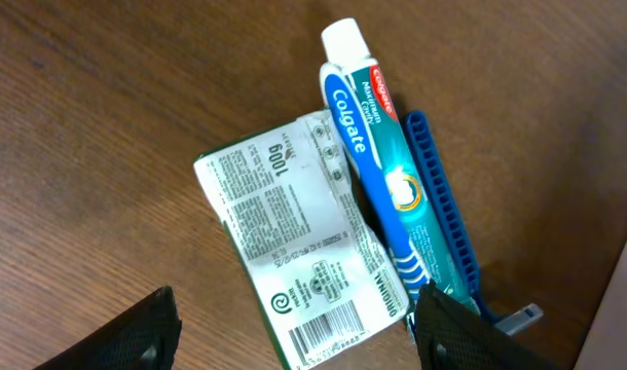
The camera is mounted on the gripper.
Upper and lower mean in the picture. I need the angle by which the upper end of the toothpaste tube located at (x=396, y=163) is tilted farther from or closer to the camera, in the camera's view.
9° closer
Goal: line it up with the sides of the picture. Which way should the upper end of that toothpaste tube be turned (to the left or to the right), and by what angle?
Turn it 22° right
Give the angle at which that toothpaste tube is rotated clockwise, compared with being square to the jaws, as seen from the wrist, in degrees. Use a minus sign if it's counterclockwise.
-25
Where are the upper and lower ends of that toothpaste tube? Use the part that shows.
(x=339, y=20) and (x=455, y=311)
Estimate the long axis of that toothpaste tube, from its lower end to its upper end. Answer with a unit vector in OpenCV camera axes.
(-0.39, -0.92, -0.10)
